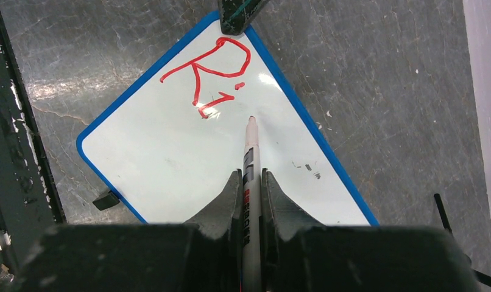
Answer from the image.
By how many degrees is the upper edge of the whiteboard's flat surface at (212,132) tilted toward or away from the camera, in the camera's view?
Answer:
25° toward
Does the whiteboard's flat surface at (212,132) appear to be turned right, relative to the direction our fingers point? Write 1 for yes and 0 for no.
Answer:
0
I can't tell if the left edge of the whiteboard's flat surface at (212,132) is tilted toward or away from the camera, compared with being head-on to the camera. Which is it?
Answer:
away
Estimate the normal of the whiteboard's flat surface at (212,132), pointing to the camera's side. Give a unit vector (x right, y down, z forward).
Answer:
[-0.28, 0.43, -0.86]
